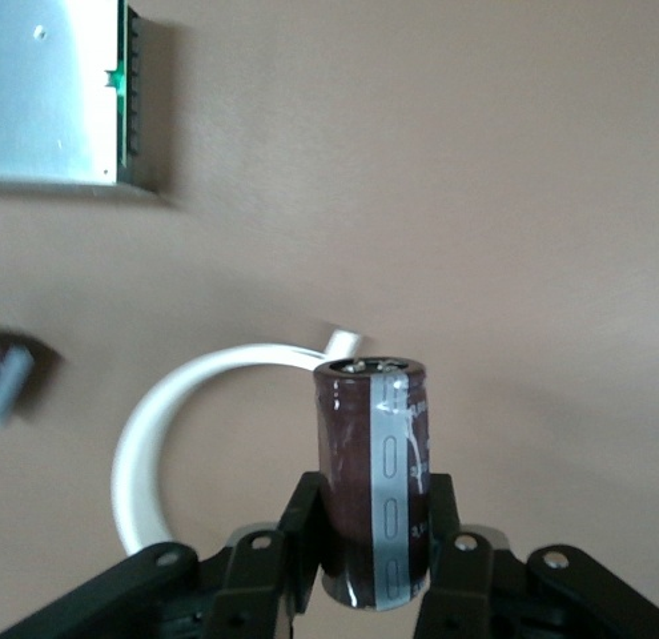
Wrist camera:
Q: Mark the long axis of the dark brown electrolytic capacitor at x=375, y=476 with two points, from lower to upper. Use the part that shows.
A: x=380, y=609 and x=371, y=358
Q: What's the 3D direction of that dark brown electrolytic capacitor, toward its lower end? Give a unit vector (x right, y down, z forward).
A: (0.04, 0.99, 0.09)
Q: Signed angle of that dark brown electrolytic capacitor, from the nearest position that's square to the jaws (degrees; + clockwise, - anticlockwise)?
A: 0
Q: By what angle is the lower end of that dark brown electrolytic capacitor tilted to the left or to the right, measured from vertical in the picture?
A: 2° right
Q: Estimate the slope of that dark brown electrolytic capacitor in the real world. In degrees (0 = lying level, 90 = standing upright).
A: 1°
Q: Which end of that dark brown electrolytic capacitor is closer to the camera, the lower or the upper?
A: Upper
